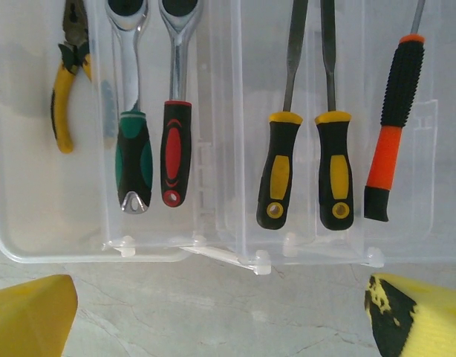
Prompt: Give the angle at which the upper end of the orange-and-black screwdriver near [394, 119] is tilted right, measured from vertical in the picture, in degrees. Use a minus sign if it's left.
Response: 13

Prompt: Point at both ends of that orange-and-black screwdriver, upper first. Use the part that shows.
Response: [422, 0] and [371, 218]

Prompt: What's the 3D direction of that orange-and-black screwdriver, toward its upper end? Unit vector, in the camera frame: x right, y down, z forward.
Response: (0.18, -0.98, -0.07)

